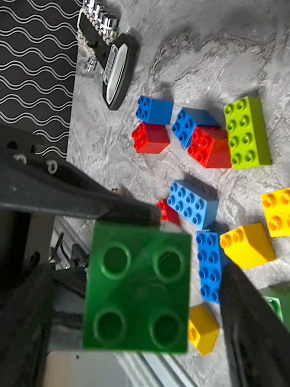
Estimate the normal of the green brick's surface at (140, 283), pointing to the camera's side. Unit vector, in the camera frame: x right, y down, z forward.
(0.04, 0.04, -1.00)

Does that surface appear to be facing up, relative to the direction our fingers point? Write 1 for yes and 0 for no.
1

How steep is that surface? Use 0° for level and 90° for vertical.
59 degrees

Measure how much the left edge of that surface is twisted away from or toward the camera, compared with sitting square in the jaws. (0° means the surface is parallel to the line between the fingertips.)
1 degree toward the camera

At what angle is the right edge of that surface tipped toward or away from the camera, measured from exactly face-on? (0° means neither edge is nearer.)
2 degrees away from the camera

